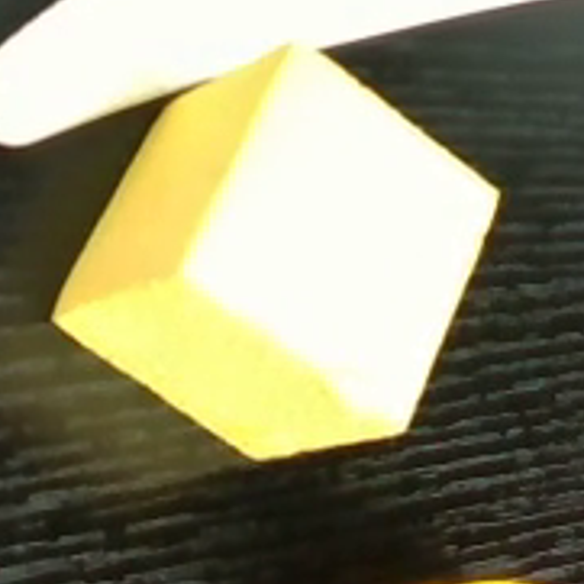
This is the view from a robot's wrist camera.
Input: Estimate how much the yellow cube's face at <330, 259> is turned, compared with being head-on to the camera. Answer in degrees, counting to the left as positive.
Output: -33
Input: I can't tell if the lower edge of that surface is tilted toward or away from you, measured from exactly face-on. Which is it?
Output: Toward.
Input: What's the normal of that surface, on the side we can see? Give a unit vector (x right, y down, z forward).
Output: [0.52, -0.19, -0.83]
